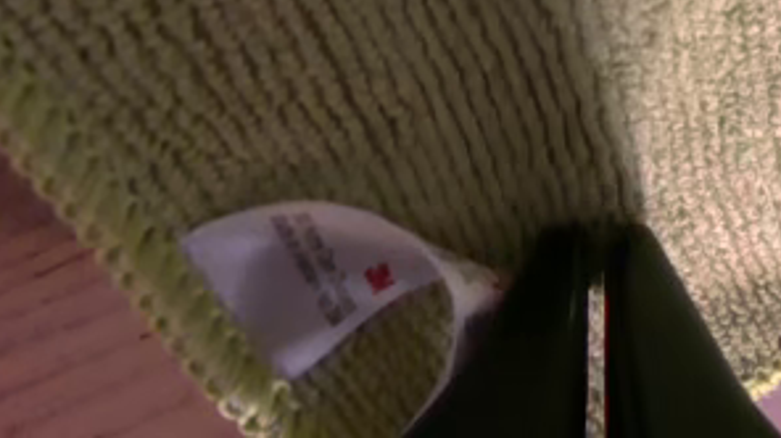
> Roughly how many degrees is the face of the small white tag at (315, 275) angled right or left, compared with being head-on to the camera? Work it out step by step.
Normal (right, down, forward): [0.08, 0.61, -0.79]
Result: 1 deg right
